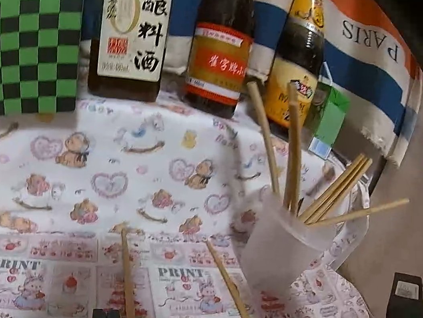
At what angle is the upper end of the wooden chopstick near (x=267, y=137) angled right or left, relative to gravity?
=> 31 degrees left
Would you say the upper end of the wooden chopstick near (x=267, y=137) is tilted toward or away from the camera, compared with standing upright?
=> toward the camera
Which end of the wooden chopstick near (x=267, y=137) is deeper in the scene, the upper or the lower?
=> the lower end
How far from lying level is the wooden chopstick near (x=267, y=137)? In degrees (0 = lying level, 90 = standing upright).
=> 53 degrees
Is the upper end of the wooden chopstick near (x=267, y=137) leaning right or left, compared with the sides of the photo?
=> left
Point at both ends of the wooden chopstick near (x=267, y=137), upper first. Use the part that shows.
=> (x=250, y=81) and (x=277, y=195)
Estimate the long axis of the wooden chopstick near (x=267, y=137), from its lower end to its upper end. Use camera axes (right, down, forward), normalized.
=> [-0.29, -0.82, -0.50]
